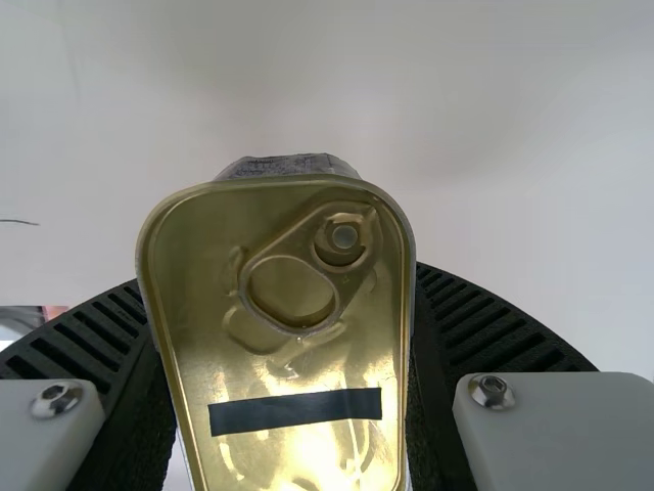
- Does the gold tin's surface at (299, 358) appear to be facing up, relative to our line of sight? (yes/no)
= no
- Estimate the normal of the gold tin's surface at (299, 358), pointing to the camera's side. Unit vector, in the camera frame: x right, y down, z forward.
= [0.06, 0.24, -0.97]
